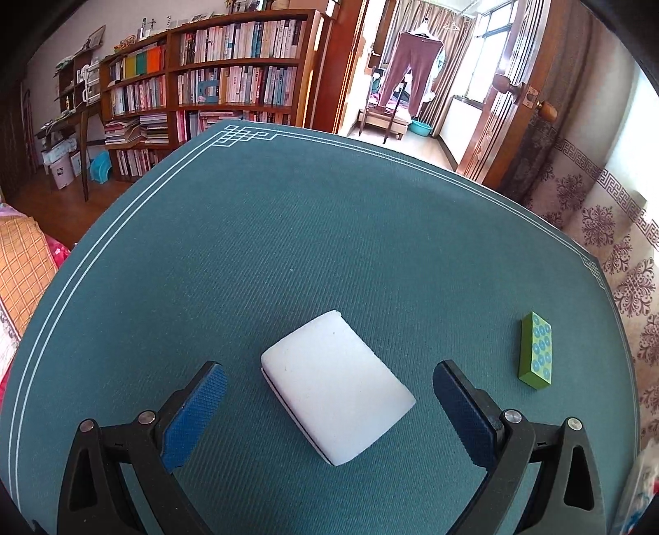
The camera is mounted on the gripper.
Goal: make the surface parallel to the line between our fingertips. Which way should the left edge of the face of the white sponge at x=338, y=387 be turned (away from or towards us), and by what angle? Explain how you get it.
Normal (right, down, forward): (0.18, -0.61, -0.77)
Line between the fingertips: (1.00, 0.01, 0.00)
Result: Turn it away from us by 10°
